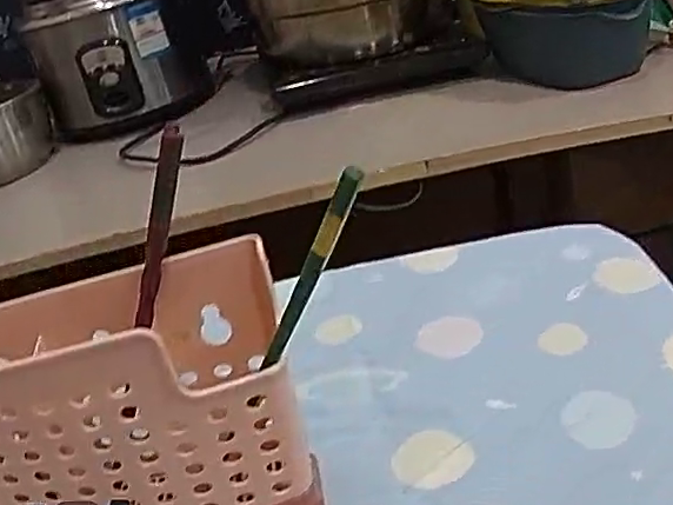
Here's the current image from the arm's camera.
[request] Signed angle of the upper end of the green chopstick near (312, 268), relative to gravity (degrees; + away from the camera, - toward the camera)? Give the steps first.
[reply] Ends: upper (356, 166); lower (266, 370)
Axis, lower to upper (right, down, forward): x=0.33, y=-0.70, z=-0.64
Up: x=-0.19, y=-0.86, z=-0.47
Result: -20
